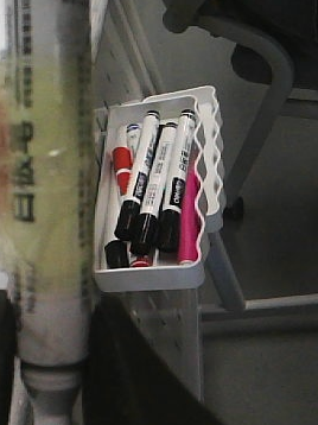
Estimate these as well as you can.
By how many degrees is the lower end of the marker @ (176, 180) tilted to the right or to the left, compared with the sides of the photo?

11° to the left

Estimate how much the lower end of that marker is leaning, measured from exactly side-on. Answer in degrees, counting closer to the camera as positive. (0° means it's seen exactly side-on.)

39

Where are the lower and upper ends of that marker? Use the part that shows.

(163, 251) and (190, 109)

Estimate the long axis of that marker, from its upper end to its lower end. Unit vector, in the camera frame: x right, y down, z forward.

(-0.16, 0.80, -0.58)

